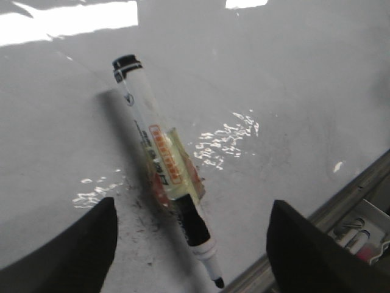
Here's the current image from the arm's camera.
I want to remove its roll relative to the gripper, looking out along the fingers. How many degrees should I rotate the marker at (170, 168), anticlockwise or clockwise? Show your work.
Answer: Ends: upper (122, 56); lower (221, 288)
Axis, lower to upper (right, down, forward): (-0.38, -0.91, -0.15)
Fingers: (-0.01, -0.39, 0.92)
Result: Turn it clockwise by 25°.
